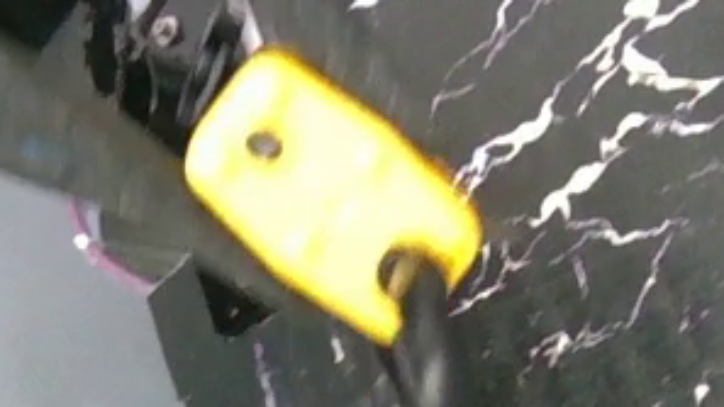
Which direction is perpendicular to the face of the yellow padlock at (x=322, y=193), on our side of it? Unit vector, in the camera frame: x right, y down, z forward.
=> (-0.02, 0.04, -1.00)
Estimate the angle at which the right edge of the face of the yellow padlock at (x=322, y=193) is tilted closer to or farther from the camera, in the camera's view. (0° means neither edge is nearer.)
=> 3 degrees closer to the camera
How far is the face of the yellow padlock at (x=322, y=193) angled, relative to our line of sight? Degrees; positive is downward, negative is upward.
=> 2
